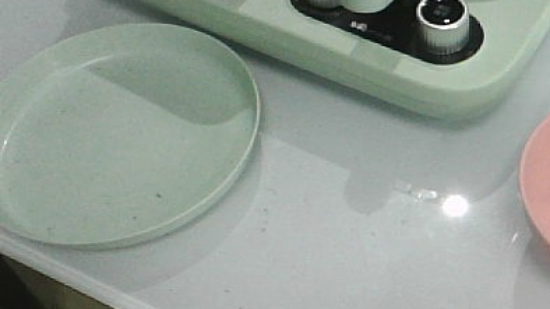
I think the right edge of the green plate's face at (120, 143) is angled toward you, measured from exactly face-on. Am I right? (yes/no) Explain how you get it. Normal (right, down, forward): [-0.20, -0.61, -0.77]
Result: Yes.
